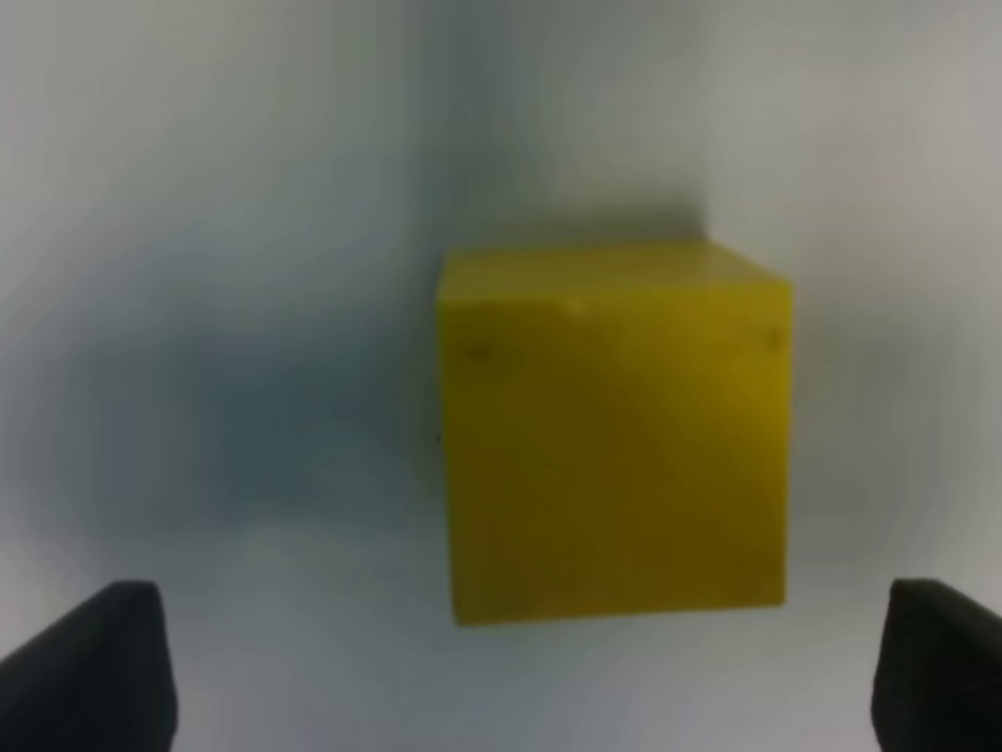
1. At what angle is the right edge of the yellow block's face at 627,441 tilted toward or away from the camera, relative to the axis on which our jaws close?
0 deg
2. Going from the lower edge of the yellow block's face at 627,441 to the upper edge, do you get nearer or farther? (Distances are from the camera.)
nearer
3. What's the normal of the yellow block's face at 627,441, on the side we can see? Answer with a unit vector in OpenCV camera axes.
(0.00, 0.21, -0.98)
